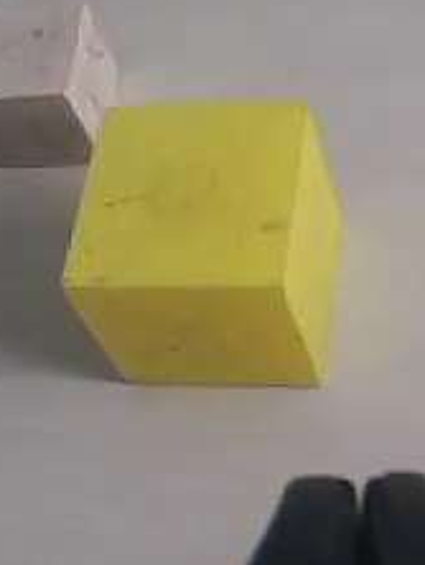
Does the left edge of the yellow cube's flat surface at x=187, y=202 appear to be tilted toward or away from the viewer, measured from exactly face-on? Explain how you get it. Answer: Normal (right, down, forward): x=-0.23, y=-0.51, z=-0.83
Result: Away
